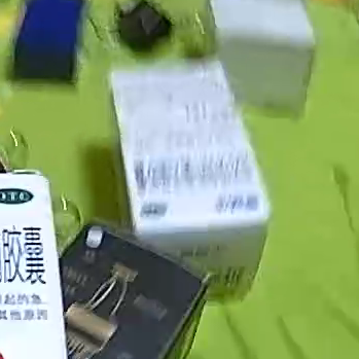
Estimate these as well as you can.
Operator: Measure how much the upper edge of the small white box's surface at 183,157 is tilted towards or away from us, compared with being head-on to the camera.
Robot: away from us by 44°
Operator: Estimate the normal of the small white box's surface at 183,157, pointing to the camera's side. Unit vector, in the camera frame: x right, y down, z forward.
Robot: x=0.09, y=-0.66, z=-0.74
